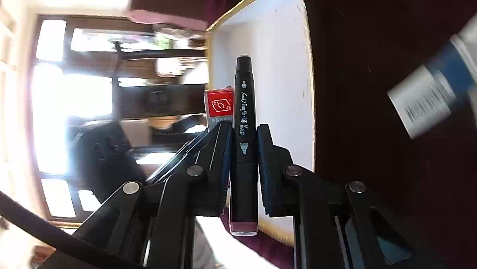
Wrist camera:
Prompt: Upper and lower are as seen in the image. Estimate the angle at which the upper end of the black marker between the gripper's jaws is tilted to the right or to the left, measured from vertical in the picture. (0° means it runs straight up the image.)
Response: Right by 1°

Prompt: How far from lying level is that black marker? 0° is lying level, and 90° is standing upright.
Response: 26°

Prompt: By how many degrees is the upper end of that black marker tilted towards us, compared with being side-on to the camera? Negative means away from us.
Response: -32

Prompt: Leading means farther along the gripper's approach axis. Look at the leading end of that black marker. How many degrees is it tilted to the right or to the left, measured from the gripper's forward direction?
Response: Right by 1°

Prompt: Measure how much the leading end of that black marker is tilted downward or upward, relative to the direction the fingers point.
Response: Up by 31°

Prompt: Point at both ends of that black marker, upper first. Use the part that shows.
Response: 245,55 and 243,235

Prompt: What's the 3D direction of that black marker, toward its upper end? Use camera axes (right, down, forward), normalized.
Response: [0.03, -0.87, 0.49]

